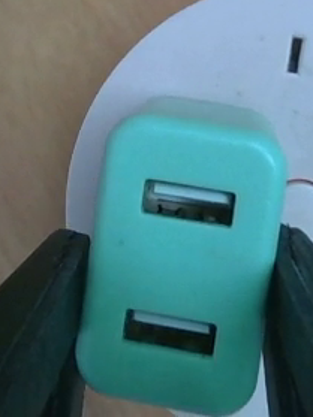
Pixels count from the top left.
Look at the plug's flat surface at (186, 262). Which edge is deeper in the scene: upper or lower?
Lower
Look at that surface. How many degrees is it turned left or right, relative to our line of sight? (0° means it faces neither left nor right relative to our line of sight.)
Left by 2°
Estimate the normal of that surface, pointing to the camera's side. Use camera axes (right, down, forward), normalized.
x=-0.08, y=0.14, z=-0.99
